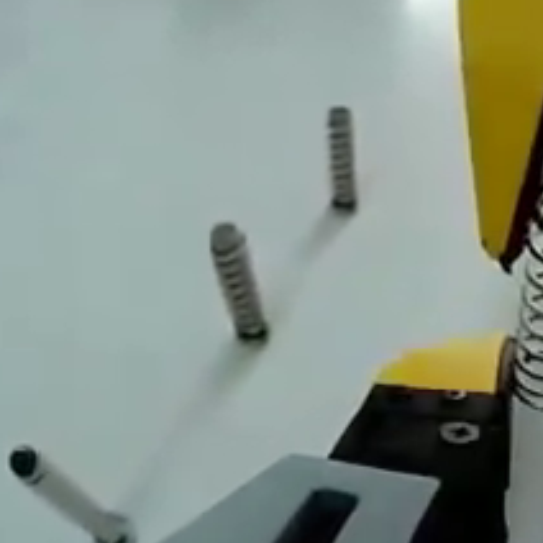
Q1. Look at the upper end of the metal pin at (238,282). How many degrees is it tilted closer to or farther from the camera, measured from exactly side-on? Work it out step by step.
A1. Ends: upper (223,223); lower (255,341)
Axis, lower to upper (right, down, forward): [-0.13, -0.71, -0.69]
Result: 45° closer to the camera

